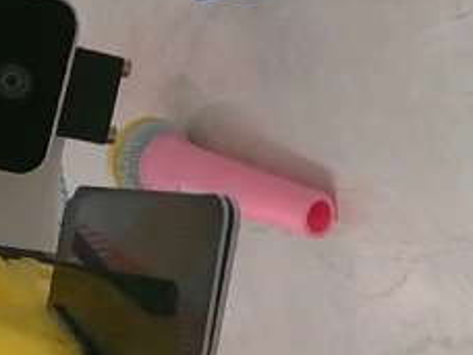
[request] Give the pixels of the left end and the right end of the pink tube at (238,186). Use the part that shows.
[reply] (143,149) and (334,223)
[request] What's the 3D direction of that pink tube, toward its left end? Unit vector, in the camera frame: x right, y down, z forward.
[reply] (-0.62, -0.23, 0.75)
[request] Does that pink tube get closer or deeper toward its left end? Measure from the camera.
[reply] Deeper
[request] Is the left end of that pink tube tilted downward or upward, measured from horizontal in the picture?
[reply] Up
